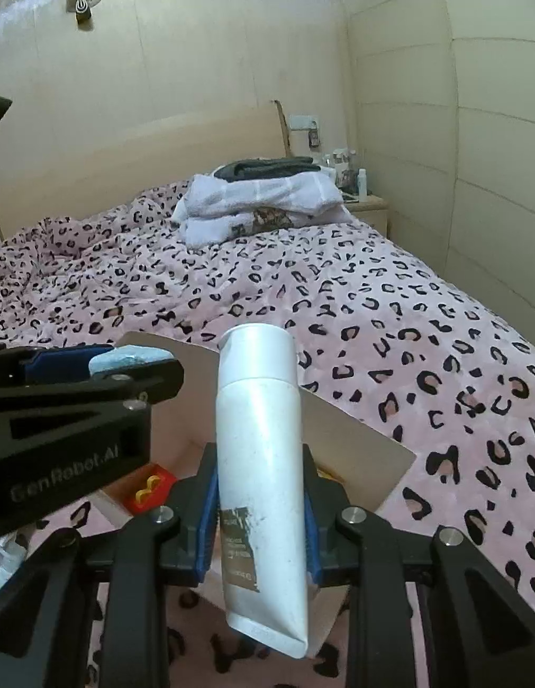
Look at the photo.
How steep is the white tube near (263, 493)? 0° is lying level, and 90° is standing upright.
23 deg
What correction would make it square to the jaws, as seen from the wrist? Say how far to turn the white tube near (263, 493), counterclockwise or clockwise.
Turn it 1 deg clockwise
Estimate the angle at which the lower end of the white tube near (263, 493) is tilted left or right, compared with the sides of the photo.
1 deg right
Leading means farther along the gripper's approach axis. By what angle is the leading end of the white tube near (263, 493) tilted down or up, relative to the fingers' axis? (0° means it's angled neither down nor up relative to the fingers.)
49 deg up
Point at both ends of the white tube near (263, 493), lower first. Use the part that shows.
(266, 659) and (259, 323)
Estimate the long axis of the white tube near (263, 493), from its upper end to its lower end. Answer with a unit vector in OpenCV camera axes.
[0.03, 0.87, -0.49]
